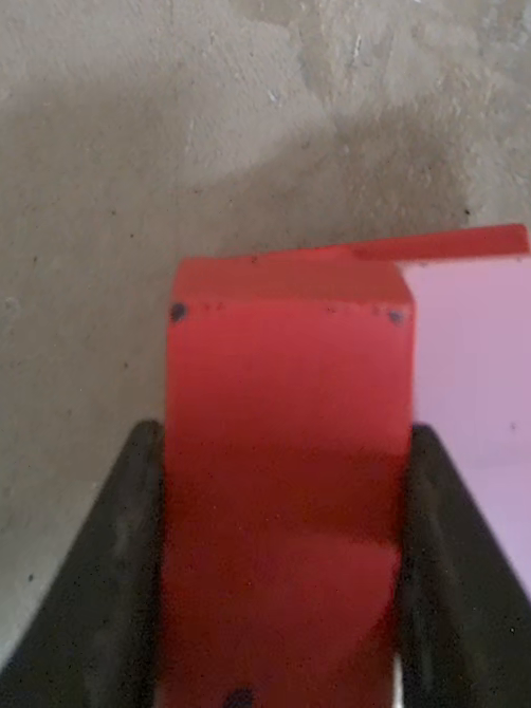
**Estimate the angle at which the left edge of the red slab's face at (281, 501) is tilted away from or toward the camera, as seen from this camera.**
1° toward

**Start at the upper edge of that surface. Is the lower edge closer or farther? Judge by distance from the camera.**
Farther

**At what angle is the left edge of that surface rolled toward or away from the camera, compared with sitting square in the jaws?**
0°

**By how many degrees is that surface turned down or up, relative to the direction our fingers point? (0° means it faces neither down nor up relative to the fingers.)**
29° up

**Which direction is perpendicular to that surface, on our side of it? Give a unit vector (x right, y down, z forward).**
x=-0.01, y=0.32, z=-0.95

